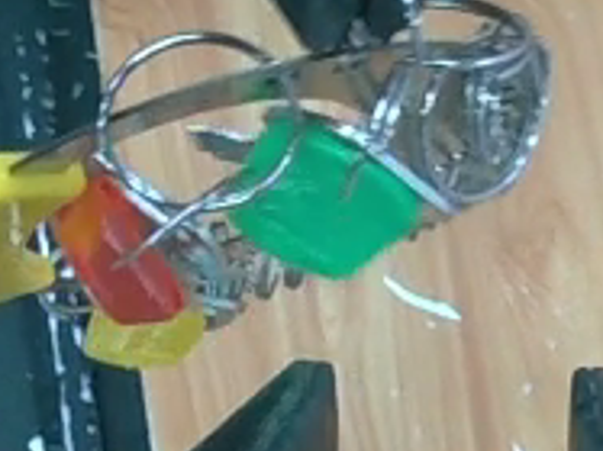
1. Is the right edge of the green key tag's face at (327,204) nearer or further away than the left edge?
nearer
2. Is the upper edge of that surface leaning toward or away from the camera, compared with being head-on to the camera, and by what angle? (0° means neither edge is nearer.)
34 degrees toward
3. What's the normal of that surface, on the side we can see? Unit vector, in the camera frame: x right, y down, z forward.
(-0.14, 0.57, -0.81)
